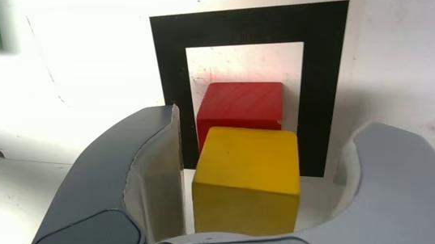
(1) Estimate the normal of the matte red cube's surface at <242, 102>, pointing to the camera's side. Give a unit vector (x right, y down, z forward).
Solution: [-0.09, -0.83, -0.55]
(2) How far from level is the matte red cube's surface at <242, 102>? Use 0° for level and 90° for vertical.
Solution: 88°
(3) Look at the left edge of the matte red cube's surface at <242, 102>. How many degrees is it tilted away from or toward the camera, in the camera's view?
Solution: 6° away
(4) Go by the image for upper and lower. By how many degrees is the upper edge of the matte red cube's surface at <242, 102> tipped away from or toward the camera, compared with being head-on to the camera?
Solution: 59° away
